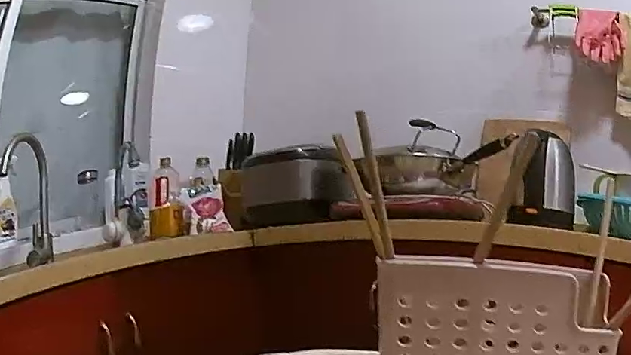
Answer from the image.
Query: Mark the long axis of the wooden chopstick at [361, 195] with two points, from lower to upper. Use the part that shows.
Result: [385, 259] and [336, 133]
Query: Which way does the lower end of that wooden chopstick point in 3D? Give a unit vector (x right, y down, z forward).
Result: (0.36, 0.92, -0.11)
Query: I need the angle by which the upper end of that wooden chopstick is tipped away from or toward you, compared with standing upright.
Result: 2 degrees toward me
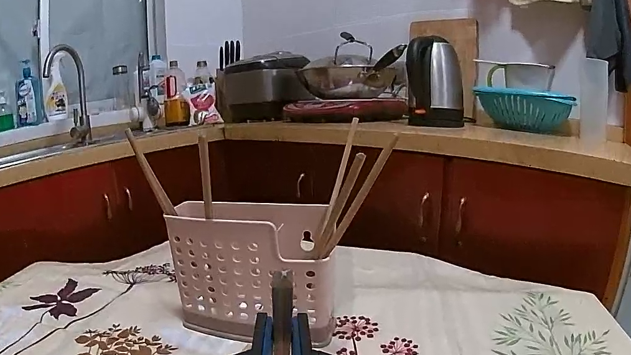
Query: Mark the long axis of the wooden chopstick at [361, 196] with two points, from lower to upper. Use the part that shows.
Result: [323, 258] and [397, 133]
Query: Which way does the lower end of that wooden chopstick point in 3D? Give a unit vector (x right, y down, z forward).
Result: (-0.47, 0.86, 0.21)
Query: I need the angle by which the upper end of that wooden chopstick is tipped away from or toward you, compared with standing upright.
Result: 2 degrees away from me
